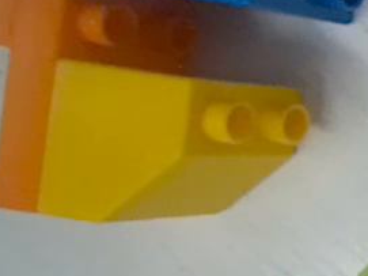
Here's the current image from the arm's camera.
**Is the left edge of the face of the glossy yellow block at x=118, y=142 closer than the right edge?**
No

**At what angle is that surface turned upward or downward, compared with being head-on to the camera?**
1° downward

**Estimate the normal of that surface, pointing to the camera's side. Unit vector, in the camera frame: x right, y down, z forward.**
[-0.65, 0.01, -0.76]

